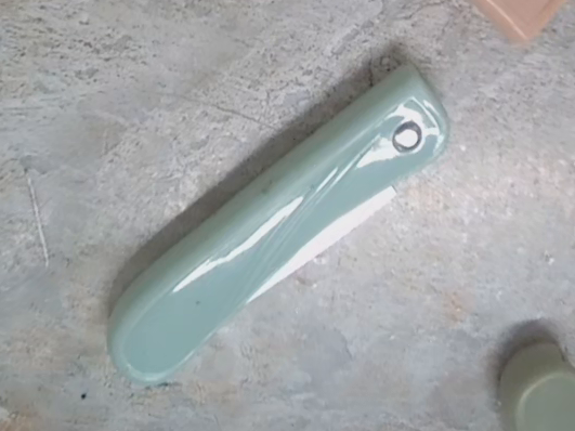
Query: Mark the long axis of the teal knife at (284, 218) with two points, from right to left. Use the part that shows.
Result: (439, 98) and (110, 353)
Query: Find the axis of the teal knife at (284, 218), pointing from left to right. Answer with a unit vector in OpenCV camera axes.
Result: x=0.81, y=-0.55, z=-0.21
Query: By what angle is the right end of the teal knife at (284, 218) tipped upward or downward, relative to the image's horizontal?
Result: Up by 38°.
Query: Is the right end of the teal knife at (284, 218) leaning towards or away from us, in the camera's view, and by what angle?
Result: Towards by 14°.
